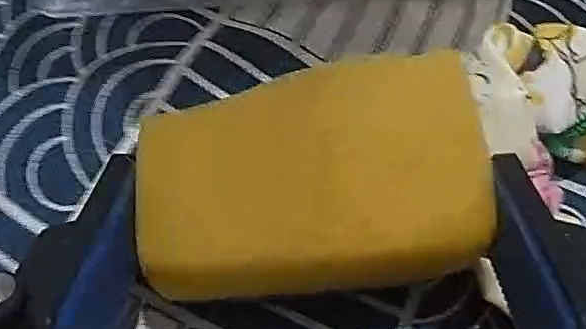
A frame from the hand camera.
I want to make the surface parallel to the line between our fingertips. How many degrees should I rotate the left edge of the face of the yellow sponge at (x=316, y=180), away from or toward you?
0°
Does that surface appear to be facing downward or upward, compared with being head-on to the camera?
up
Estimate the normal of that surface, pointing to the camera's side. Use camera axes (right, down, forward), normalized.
[-0.03, -0.30, -0.95]
